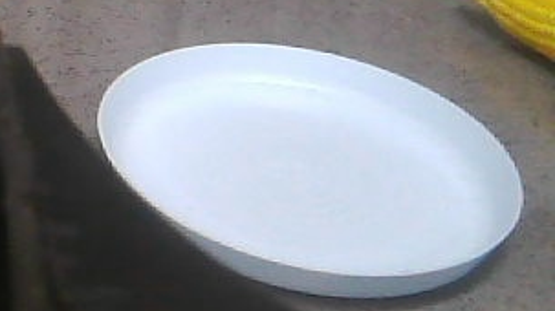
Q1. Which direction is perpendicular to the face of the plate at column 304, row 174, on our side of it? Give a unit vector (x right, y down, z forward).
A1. [0.13, -0.82, -0.56]

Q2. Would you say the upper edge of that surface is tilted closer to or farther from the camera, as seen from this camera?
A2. farther

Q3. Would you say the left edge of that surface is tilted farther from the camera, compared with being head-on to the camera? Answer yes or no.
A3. no

